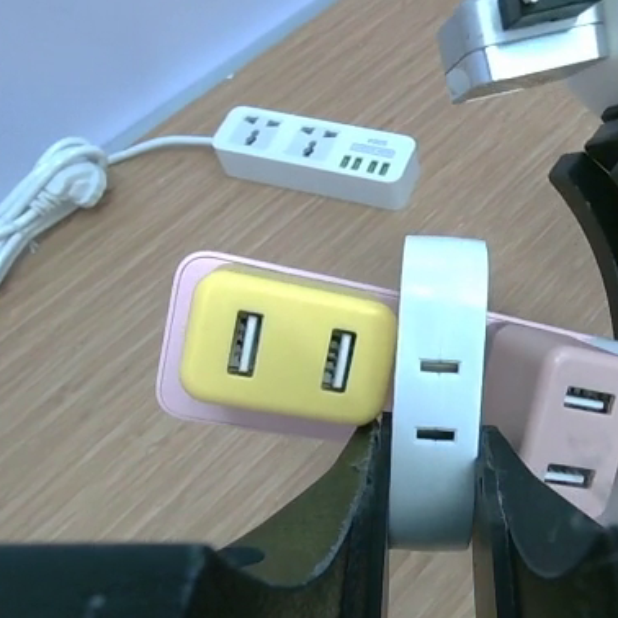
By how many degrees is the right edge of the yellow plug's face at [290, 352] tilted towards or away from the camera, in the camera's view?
8° towards
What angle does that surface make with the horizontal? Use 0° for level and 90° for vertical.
35°
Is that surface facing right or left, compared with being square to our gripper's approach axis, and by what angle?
7° right
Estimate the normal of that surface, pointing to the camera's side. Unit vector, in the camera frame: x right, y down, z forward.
[-0.11, 0.03, -0.99]
